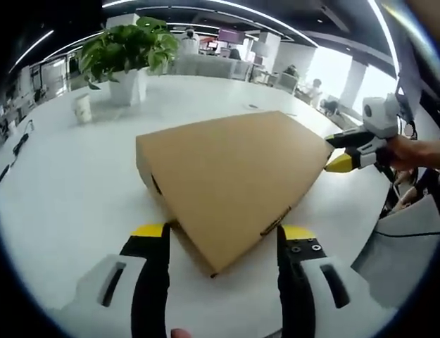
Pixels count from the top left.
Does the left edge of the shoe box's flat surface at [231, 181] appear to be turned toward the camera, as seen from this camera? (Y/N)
Y
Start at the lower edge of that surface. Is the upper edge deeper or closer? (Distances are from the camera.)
Deeper
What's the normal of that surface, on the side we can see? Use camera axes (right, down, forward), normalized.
(0.20, -0.68, -0.70)
